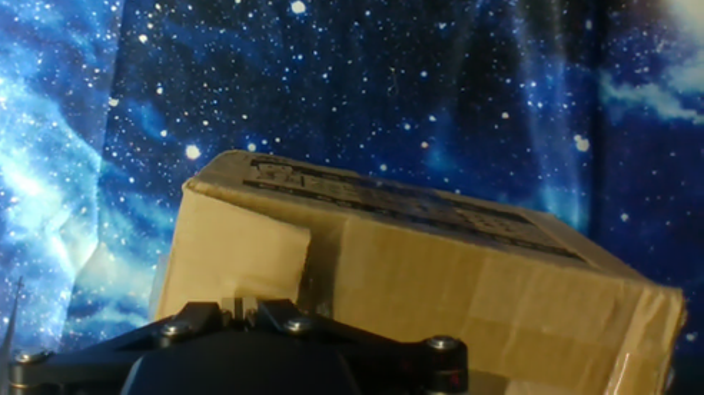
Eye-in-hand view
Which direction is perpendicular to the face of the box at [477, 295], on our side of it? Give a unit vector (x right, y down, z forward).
(0.05, 0.31, -0.95)
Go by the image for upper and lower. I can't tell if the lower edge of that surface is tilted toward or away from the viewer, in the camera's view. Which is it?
Away from the viewer.
